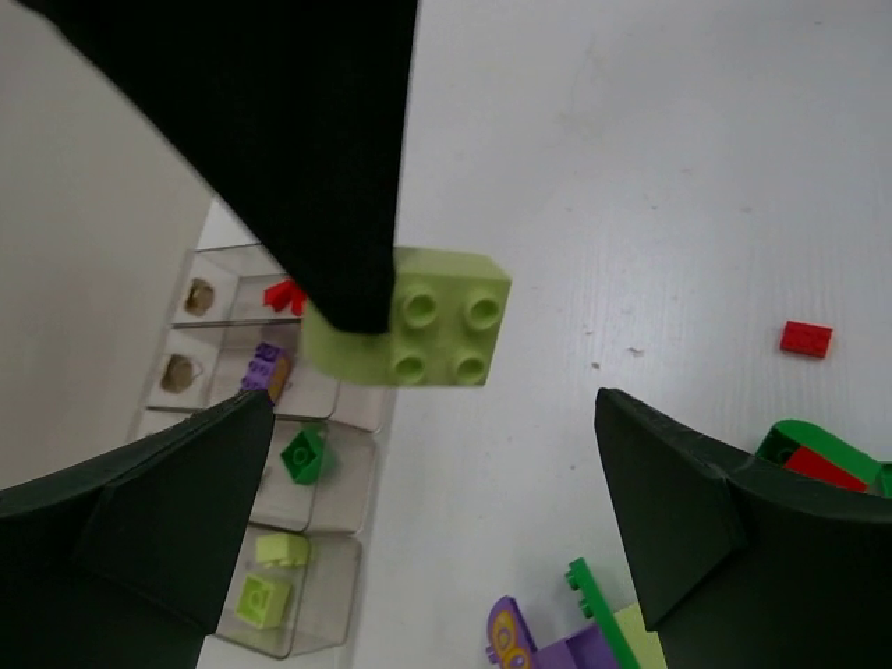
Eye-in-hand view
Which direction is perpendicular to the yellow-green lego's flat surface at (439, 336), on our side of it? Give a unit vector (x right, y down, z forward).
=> (0.18, 0.39, -0.90)
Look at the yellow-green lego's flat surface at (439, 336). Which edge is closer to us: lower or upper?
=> upper
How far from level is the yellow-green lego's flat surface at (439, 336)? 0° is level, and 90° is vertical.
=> 59 degrees
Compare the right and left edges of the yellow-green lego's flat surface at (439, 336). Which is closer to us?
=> left
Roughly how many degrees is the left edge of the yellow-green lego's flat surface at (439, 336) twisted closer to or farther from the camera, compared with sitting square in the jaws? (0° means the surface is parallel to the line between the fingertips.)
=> closer by 11 degrees
